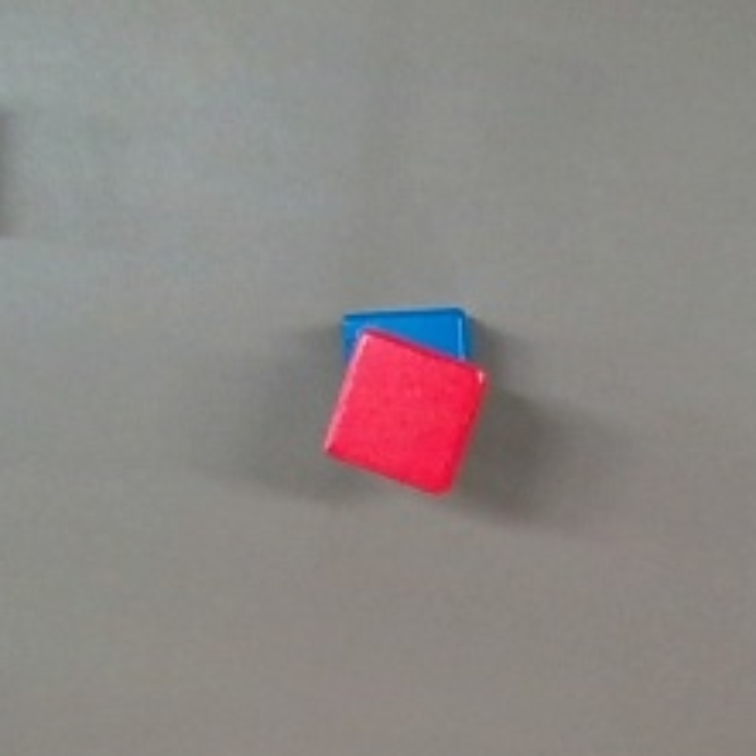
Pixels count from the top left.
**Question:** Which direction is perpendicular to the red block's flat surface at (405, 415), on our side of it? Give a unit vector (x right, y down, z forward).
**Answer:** (-0.15, -0.02, -0.99)

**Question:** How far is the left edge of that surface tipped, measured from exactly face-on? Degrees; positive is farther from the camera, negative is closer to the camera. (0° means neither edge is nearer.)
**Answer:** 7

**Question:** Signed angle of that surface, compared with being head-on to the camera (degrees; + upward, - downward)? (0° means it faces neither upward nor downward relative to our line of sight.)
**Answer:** 0

